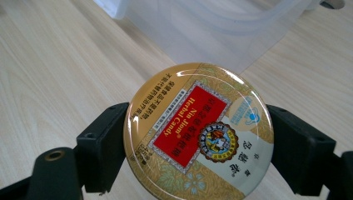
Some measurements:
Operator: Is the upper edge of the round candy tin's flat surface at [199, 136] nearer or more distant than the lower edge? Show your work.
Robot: Normal (right, down, forward): (-0.04, -0.35, -0.94)
Result: more distant
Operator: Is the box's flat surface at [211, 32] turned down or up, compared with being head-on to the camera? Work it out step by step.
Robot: Normal (right, down, forward): (0.03, -0.43, -0.90)
Result: up
